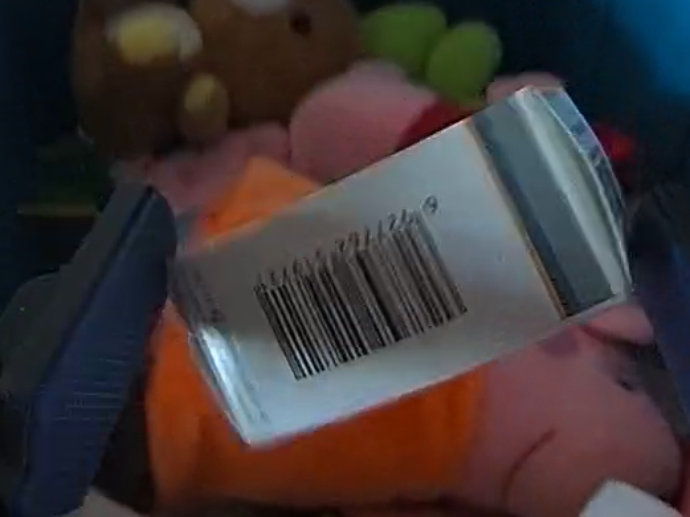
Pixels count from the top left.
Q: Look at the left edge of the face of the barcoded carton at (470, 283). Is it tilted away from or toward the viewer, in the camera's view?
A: Away from the viewer
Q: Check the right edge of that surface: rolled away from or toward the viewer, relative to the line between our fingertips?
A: Toward the viewer
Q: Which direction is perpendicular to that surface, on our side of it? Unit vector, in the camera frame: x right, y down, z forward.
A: x=-0.36, y=-0.04, z=-0.93
